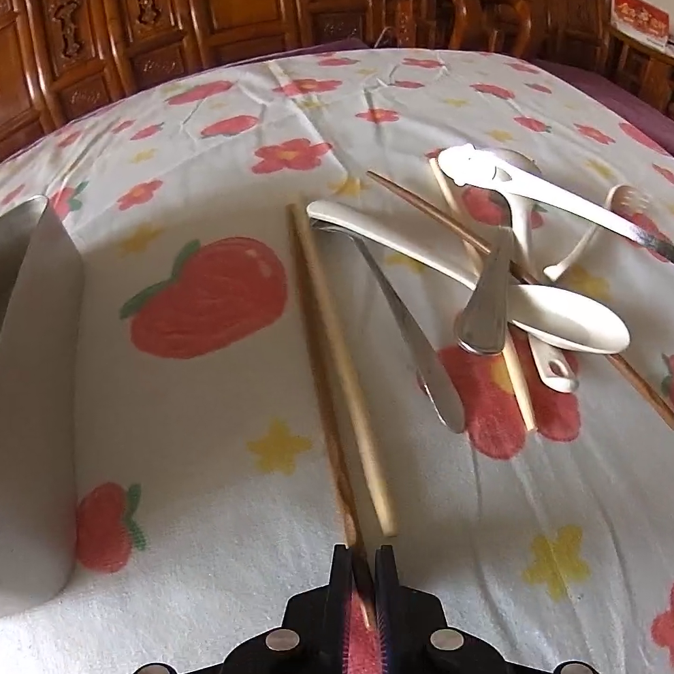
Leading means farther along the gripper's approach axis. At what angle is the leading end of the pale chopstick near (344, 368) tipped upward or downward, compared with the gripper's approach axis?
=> 53 degrees up.
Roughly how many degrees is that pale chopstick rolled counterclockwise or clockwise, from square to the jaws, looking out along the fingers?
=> 18 degrees CCW.
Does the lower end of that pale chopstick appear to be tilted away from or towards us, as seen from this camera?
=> Towards.
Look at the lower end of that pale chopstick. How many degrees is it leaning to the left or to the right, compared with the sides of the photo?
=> 16 degrees right.
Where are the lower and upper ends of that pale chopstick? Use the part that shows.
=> (392, 536) and (295, 202)
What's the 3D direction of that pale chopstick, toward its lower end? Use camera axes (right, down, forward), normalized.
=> [0.22, 0.76, -0.61]
